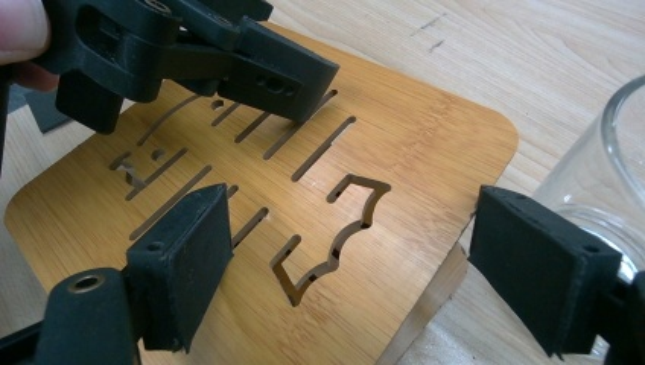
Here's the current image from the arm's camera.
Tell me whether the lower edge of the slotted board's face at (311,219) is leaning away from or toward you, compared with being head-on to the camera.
toward

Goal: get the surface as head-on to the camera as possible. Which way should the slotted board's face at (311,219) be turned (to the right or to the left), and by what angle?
turn it right by 12°

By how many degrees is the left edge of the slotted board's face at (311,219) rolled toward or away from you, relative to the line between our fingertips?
away by 10°

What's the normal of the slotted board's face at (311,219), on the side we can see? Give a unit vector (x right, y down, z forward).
[-0.16, -0.50, -0.85]

